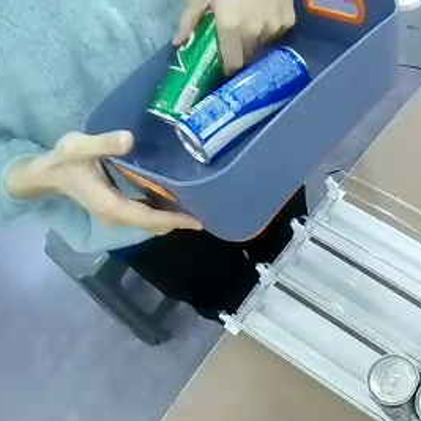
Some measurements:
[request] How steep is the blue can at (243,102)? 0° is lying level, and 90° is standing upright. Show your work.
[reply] Ends: right (302,58); left (185,147)
Axis, left to right (right, down, forward): (0.73, -0.65, 0.21)
Up: (-0.37, -0.48, -0.79)
Result: 7°
